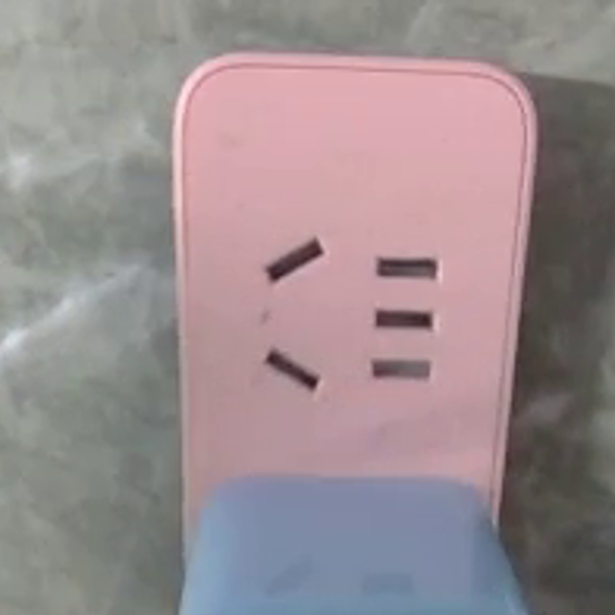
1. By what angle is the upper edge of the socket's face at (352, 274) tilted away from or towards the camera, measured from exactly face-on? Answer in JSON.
{"direction": "towards", "degrees": 11}
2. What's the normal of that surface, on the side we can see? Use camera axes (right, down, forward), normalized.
x=-0.02, y=0.21, z=-0.98
